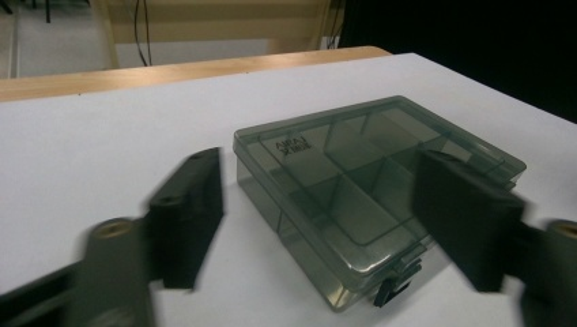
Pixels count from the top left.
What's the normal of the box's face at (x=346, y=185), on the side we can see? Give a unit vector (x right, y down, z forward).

(0.17, -0.77, -0.61)

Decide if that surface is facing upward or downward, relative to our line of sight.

Up.

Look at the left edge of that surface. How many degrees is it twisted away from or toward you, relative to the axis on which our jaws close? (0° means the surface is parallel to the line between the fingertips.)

10 deg toward.

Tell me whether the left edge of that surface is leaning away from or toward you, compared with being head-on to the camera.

Toward.

